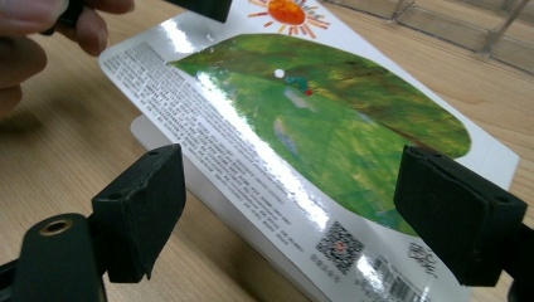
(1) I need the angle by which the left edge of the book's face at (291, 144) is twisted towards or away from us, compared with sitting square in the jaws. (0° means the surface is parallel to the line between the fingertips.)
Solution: Towards us by 5°.
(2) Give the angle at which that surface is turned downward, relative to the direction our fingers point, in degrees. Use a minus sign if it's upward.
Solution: -44
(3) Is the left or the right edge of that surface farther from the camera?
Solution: The right edge.
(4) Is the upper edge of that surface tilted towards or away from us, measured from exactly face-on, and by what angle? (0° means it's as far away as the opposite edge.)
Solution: Away from us by 28°.
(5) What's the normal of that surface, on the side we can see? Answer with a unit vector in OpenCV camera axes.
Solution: [0.10, -0.44, -0.89]
